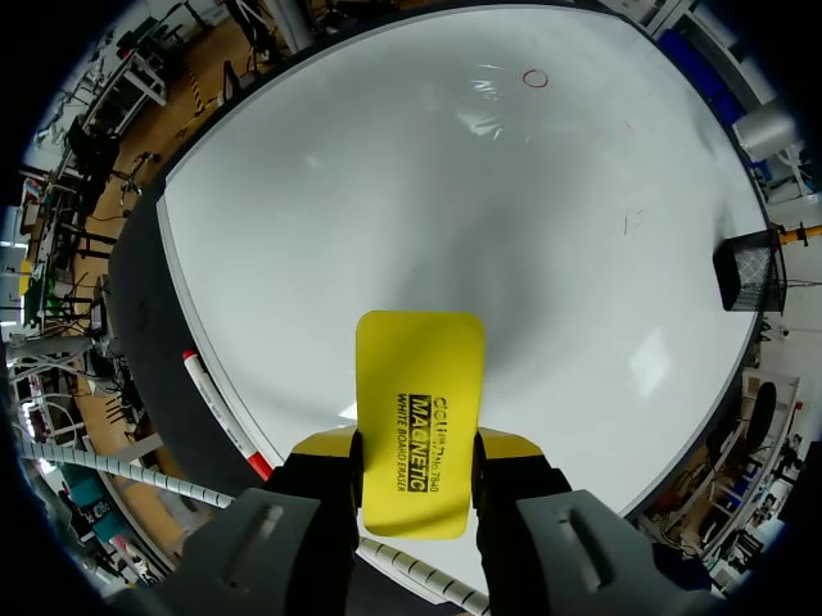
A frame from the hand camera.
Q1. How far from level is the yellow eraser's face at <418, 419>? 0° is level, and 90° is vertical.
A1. 4°

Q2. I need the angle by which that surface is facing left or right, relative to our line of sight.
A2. Left by 2°

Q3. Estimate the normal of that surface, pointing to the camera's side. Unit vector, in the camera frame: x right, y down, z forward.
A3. [-0.06, -0.08, -0.99]

